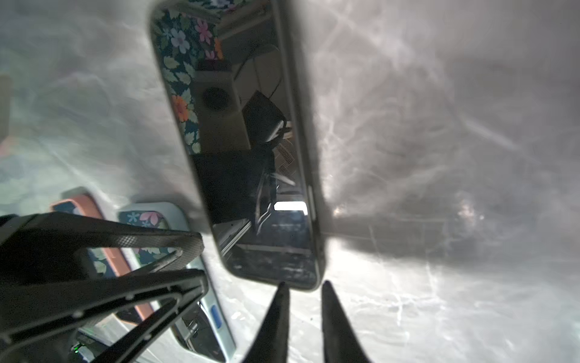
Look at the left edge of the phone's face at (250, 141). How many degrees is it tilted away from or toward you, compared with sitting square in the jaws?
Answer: 22° away from me
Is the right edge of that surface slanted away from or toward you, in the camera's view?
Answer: toward me
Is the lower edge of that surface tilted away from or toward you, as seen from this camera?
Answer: away from me
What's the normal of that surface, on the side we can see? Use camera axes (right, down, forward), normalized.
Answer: [-0.41, 0.29, -0.86]
